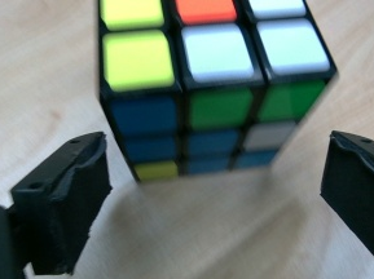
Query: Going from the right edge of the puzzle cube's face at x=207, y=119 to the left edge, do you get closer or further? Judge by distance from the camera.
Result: Closer.
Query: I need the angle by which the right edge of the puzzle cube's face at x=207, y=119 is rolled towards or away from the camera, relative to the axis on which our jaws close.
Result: 8 deg away.
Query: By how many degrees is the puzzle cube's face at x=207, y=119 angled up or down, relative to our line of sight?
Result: 57 deg down.
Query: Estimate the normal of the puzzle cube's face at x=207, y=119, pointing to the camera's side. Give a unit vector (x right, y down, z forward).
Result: x=0.13, y=0.86, z=-0.49
